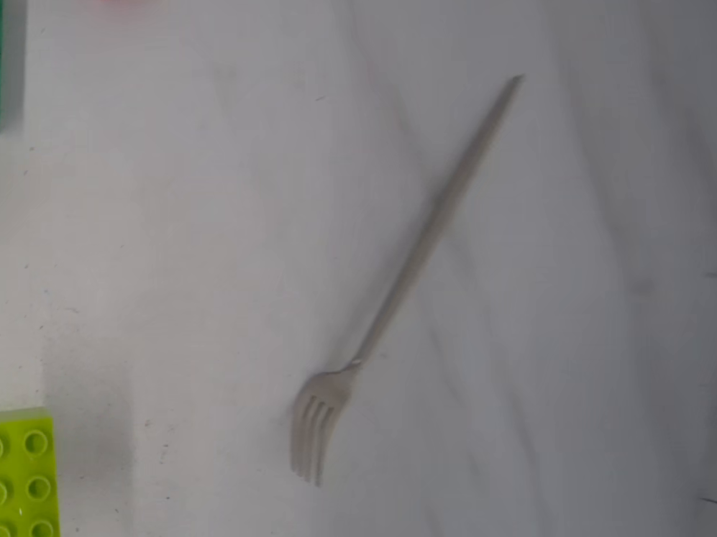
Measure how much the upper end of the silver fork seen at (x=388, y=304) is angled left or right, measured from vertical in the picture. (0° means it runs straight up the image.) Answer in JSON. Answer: {"direction": "right", "degrees": 31}
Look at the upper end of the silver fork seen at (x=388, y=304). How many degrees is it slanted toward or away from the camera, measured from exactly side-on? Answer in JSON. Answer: {"direction": "away", "degrees": 23}
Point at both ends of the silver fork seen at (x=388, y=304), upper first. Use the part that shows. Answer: (x=525, y=77) and (x=287, y=469)
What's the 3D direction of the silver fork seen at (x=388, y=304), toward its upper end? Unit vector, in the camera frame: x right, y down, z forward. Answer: [0.42, -0.83, 0.38]
